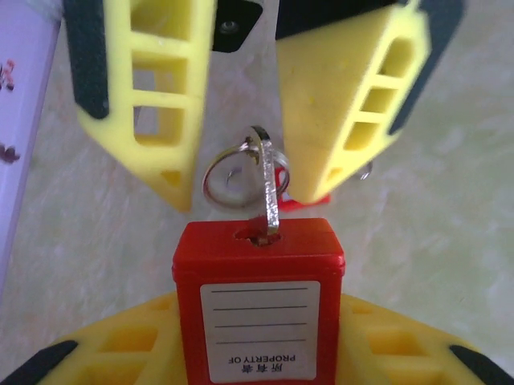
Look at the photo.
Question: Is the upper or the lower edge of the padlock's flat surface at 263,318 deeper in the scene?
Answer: the lower edge

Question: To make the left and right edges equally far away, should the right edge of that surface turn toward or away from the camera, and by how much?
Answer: turn it toward the camera by 2 degrees

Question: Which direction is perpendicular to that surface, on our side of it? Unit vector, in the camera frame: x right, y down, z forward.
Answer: [0.01, 0.28, -0.96]

